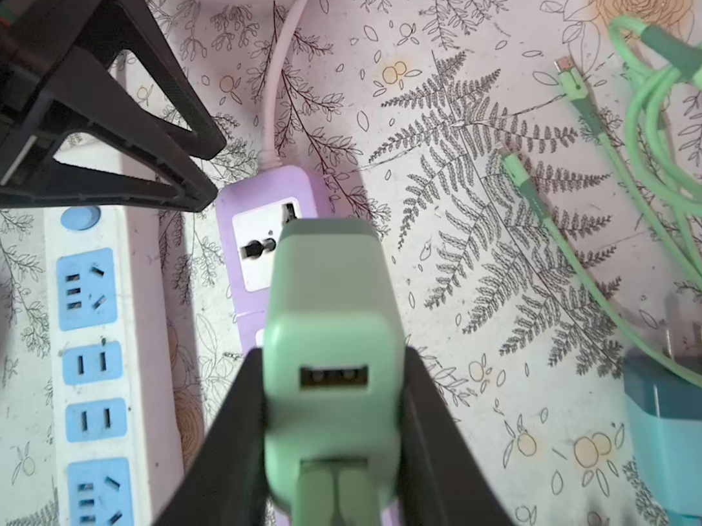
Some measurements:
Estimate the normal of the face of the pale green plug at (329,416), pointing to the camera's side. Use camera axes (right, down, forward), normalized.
[0.06, 0.39, -0.92]
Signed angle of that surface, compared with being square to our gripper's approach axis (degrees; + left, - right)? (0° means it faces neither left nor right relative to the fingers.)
-1
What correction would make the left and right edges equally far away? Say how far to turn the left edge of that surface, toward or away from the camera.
Turn it 1 degree away from the camera
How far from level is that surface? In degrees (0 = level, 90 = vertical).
20 degrees
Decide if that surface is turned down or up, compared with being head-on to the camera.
Down
